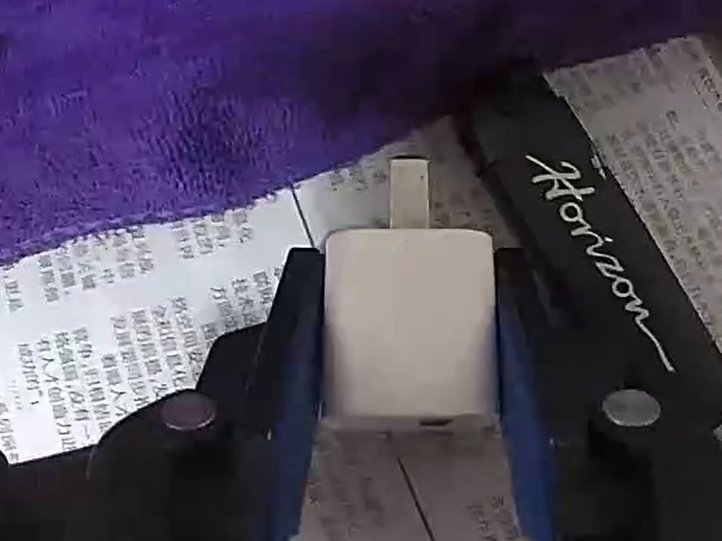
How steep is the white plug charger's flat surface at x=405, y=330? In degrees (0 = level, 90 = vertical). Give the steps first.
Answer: Normal (right, down, forward): [-0.04, -0.11, -0.99]
Up: [0.00, -0.30, -0.96]
Result: 11 degrees
